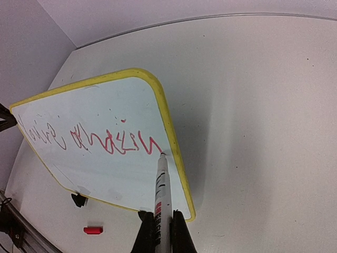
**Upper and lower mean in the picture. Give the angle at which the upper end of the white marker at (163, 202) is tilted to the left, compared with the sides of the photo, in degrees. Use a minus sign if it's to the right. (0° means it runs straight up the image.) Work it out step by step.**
Ends: upper (163, 153); lower (162, 252)
Result: 0

